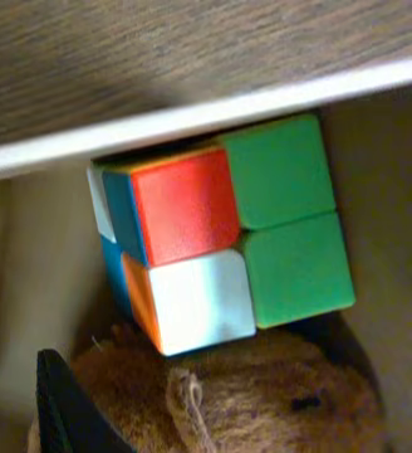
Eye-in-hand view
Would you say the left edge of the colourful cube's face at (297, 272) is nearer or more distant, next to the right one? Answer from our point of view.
Nearer.
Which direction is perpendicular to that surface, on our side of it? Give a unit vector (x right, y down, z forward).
x=0.44, y=0.07, z=-0.89
